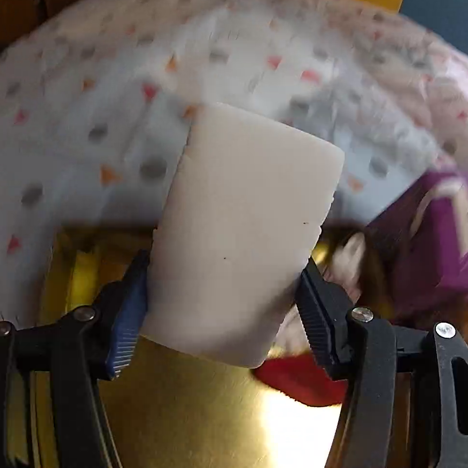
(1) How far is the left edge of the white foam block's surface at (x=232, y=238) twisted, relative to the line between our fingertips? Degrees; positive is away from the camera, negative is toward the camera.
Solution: 4
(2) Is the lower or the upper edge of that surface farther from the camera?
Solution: the lower edge
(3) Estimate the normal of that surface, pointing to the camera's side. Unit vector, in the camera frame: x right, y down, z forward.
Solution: (-0.01, 0.14, -0.99)
